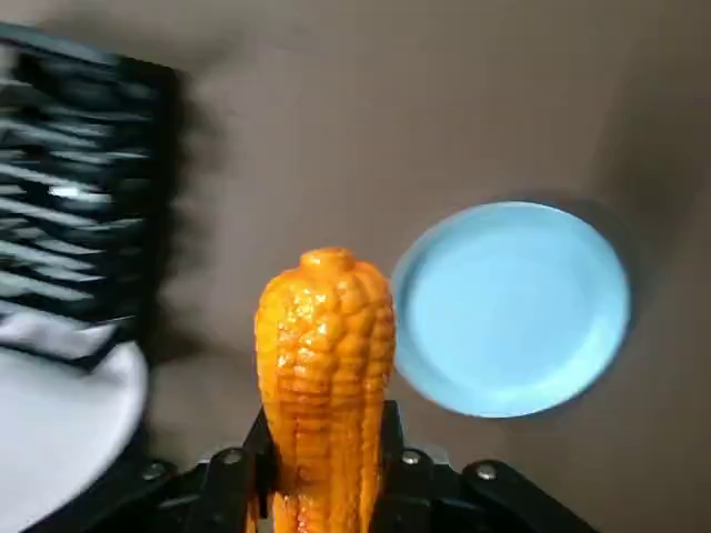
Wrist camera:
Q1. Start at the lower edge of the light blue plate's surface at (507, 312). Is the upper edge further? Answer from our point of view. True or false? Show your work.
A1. Normal (right, down, forward): x=-0.09, y=0.31, z=-0.95
Result: false

